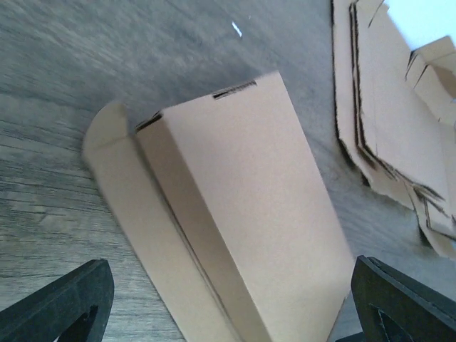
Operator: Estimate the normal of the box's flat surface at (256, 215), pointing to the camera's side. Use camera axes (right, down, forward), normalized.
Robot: [0.69, -0.17, -0.71]
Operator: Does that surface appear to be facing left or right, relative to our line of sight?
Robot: Right
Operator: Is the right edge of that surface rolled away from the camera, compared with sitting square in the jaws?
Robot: Yes
